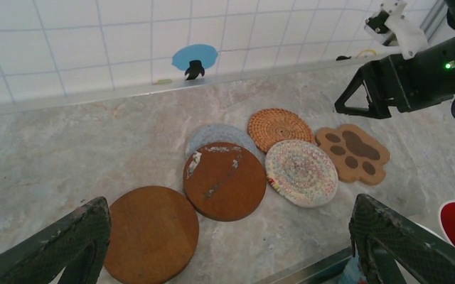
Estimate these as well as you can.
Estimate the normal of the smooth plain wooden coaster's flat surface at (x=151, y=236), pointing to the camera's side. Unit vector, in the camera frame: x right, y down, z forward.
x=0.14, y=-0.64, z=-0.76
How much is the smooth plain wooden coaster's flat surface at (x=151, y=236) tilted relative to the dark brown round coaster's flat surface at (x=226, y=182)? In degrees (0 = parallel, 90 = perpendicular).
5°
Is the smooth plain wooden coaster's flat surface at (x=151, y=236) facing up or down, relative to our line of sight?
up
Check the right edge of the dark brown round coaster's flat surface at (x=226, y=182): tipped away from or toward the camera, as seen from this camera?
away from the camera
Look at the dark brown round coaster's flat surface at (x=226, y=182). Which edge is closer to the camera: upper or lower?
the lower edge
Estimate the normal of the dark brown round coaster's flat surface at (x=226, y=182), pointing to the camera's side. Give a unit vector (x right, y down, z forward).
x=0.15, y=-0.57, z=-0.81
